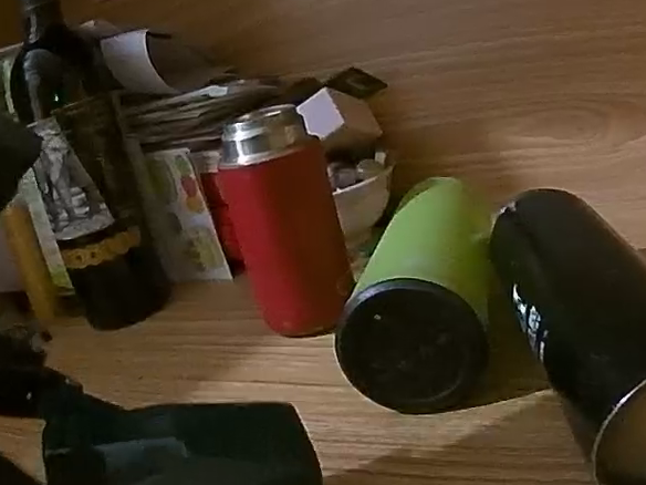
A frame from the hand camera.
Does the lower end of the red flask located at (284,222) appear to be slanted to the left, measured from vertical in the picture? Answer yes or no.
No.
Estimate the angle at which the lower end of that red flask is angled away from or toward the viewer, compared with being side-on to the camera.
15° away.
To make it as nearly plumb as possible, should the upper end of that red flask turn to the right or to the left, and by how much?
Turn it 1° left.
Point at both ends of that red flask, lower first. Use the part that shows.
(315,334) and (257,110)
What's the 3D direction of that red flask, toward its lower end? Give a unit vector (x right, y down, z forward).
(0.23, 0.93, 0.29)
